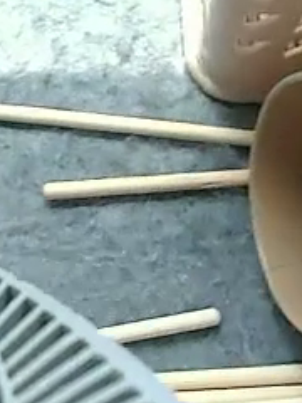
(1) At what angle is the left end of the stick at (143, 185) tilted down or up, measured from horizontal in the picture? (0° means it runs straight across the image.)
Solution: 4 deg down
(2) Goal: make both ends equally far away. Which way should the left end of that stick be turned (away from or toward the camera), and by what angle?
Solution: Turn it 5 deg away from the camera
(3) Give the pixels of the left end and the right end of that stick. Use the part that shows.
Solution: (44, 192) and (248, 177)
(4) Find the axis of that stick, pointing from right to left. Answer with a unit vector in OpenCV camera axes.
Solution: [-0.99, 0.08, -0.10]
